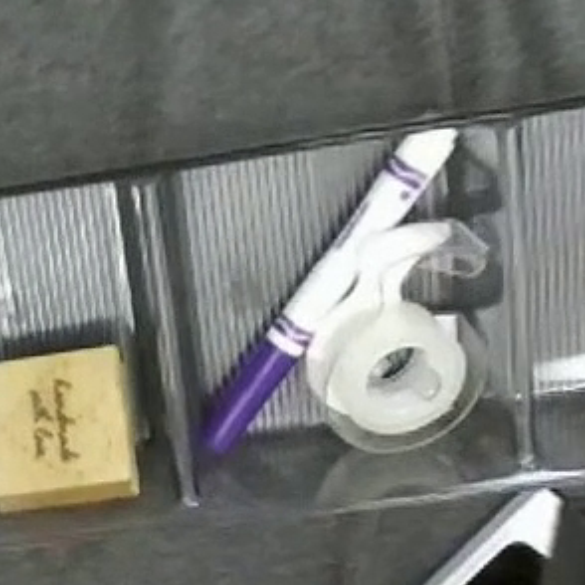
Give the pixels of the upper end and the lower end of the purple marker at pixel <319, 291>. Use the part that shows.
<444, 122> and <202, 451>
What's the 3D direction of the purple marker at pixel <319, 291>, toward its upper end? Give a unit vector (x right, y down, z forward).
[0.57, -0.81, -0.12]
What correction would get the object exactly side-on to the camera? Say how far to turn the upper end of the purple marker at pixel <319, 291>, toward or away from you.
Turn it 7 degrees away from me
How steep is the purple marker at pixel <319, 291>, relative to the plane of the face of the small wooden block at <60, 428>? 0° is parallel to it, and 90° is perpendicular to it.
23 degrees
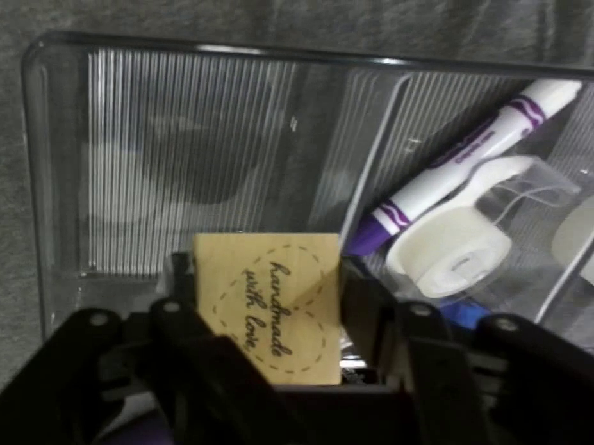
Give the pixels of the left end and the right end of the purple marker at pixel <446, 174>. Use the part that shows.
<346, 252> and <573, 76>
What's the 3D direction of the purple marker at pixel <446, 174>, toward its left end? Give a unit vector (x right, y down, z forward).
[-0.76, 0.65, 0.08]
